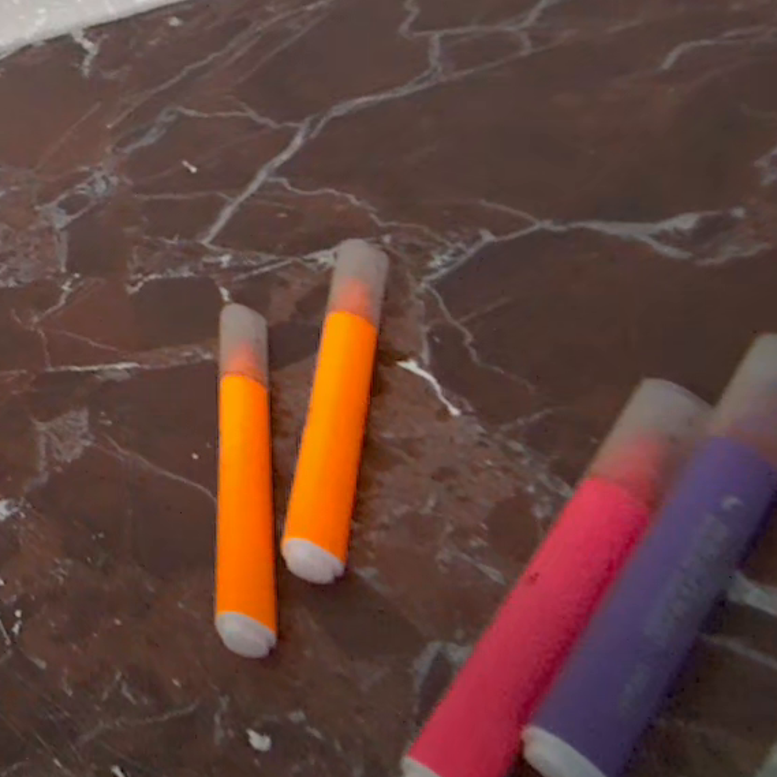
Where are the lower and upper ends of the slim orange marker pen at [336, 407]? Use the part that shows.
[306, 579] and [365, 241]
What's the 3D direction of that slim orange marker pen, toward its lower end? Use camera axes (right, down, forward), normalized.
(-0.16, 0.77, -0.62)
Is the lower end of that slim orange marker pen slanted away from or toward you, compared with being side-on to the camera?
toward
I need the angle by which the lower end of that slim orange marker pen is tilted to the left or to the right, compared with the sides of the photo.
left by 10 deg
